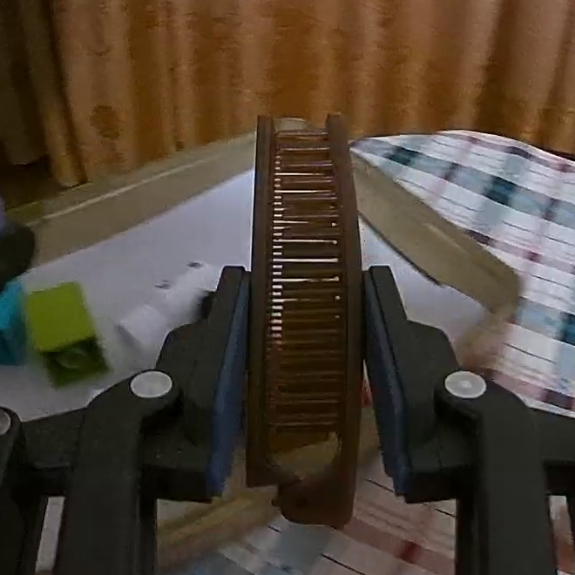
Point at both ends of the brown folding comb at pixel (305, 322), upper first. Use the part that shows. (307, 115) and (302, 526)
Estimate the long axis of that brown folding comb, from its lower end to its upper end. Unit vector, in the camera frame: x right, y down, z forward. [0.03, -0.91, 0.42]
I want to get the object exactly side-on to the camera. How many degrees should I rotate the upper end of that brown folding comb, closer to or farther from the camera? Turn it 25° closer to the camera
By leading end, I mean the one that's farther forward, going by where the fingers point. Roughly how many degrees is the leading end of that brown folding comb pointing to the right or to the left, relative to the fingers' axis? 1° to the right
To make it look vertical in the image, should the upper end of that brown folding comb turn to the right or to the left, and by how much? Turn it 1° to the left
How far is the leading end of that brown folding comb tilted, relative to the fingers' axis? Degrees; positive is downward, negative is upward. -35
